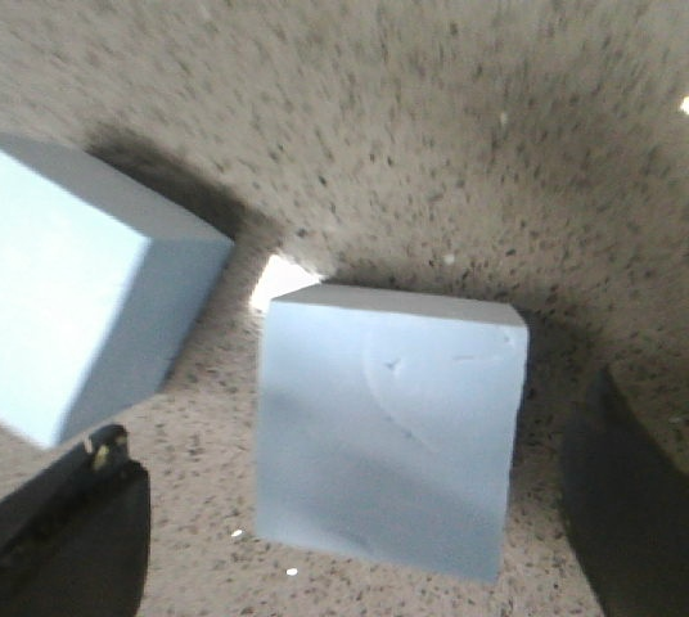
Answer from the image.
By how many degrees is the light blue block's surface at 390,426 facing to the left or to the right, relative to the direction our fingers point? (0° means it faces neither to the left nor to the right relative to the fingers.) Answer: left by 10°
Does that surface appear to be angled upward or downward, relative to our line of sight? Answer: down
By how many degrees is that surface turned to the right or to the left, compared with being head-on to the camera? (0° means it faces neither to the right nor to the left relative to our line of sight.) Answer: left by 6°
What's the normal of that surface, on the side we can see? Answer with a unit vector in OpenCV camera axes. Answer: [-0.17, 0.13, -0.98]
